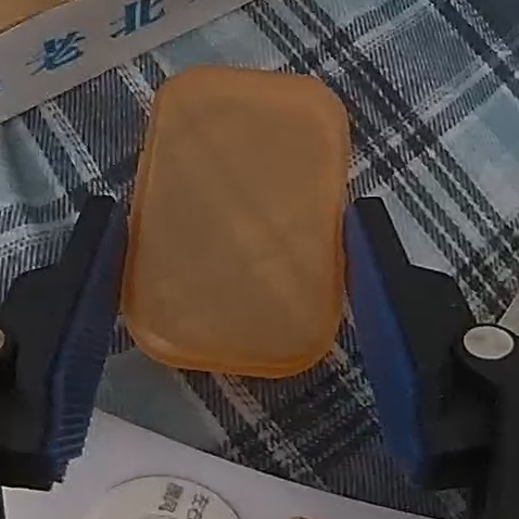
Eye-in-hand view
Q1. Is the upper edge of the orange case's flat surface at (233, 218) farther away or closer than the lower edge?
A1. farther away

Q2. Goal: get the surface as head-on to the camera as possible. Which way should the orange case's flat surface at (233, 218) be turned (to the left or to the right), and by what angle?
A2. turn it left by 2°

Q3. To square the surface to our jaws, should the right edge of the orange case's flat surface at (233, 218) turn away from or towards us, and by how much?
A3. turn it towards us by 2°

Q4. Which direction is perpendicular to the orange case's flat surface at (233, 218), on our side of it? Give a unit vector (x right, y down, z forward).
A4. x=0.07, y=-0.23, z=-0.97

